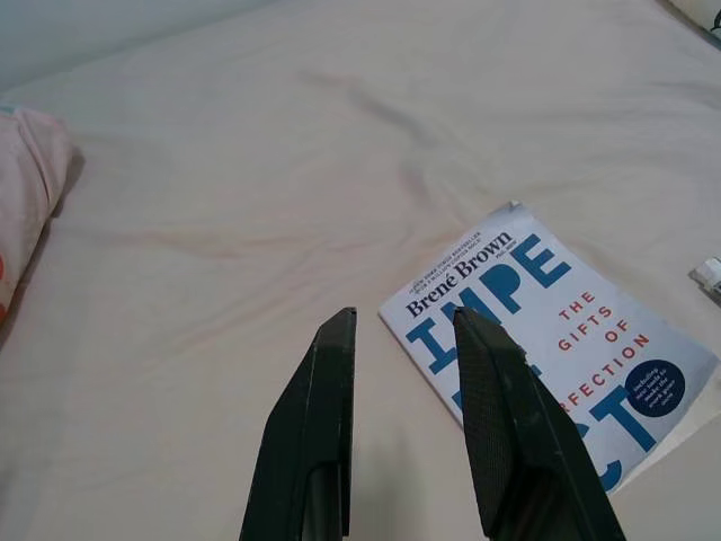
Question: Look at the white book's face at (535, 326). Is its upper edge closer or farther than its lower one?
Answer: farther

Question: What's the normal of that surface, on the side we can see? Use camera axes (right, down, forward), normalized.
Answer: x=-0.39, y=-0.45, z=-0.81

